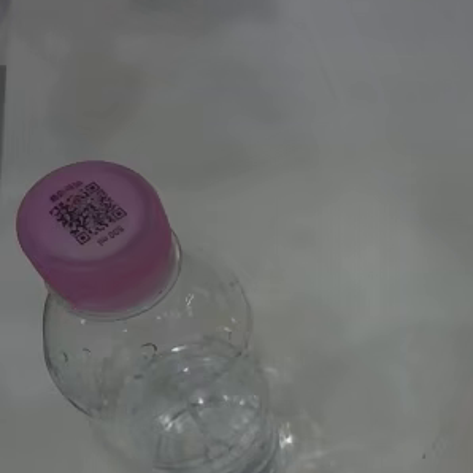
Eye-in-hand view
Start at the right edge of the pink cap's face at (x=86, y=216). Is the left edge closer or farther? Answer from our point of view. Farther.
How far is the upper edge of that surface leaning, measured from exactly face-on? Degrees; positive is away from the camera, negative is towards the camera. 38
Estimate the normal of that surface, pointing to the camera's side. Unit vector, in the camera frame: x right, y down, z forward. [-0.07, -0.58, -0.81]
